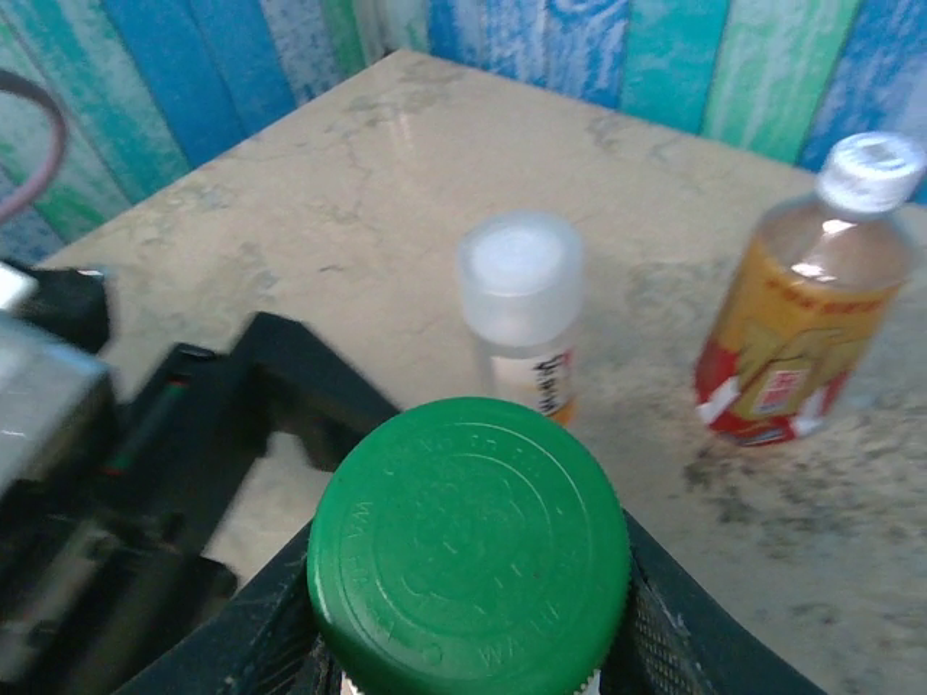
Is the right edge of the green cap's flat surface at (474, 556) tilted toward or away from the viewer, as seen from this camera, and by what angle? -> Away by 2°
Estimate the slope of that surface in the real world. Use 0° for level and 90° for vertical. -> 10°
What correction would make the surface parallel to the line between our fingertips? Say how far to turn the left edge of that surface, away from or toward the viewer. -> Turn it away from the viewer by 2°
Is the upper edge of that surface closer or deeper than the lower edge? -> Deeper
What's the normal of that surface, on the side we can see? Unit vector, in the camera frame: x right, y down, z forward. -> (0.02, -0.53, -0.85)
